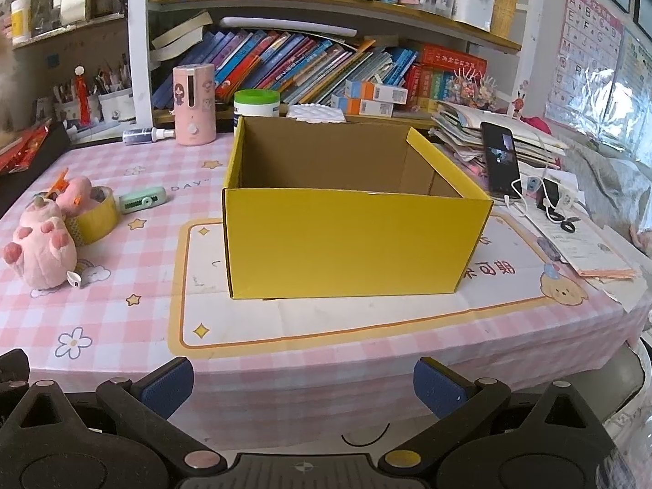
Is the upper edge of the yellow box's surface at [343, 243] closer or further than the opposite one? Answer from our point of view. closer
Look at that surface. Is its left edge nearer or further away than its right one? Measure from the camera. nearer
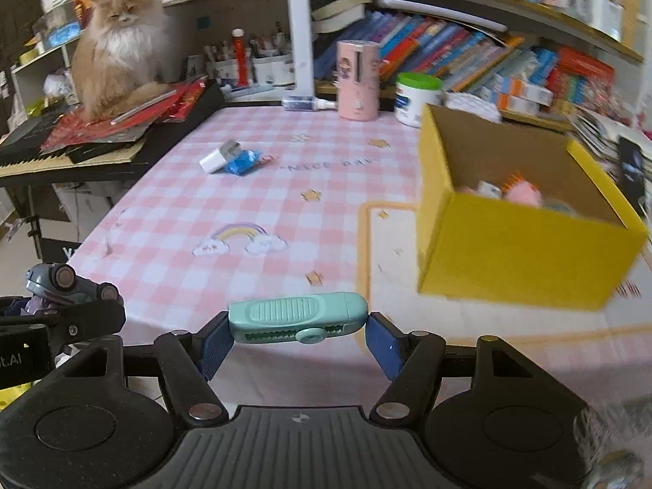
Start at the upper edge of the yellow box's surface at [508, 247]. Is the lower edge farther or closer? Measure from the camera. farther
